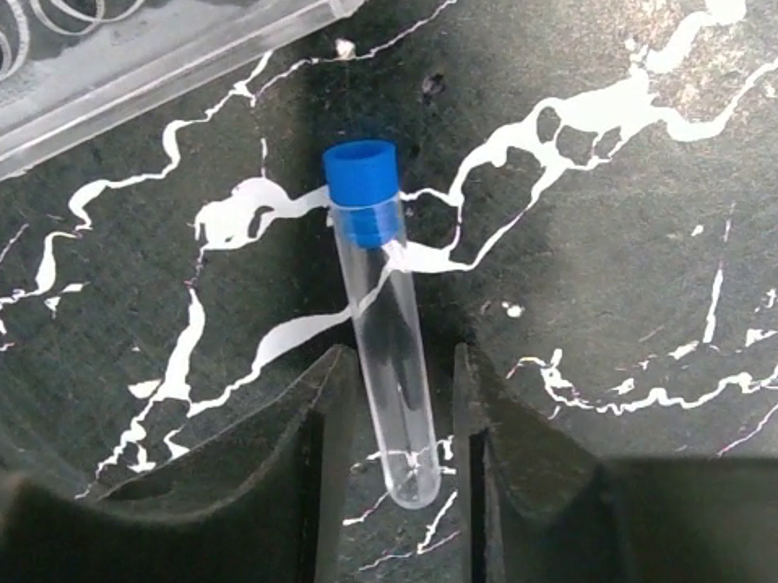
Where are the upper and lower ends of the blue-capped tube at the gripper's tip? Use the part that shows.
column 356, row 141 and column 415, row 509
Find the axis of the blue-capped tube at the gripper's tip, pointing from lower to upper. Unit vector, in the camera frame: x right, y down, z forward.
(-0.13, -0.84, -0.53)
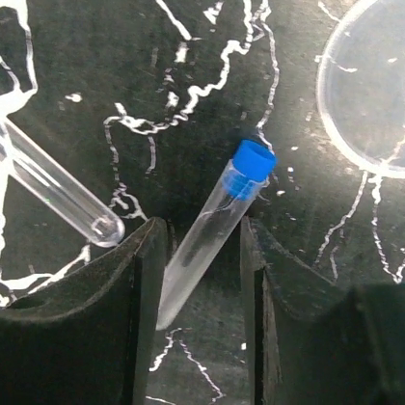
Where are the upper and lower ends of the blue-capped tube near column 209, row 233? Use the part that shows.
column 261, row 145 and column 153, row 326
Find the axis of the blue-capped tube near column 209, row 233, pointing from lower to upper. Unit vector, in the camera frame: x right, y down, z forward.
(0.43, -0.76, -0.49)
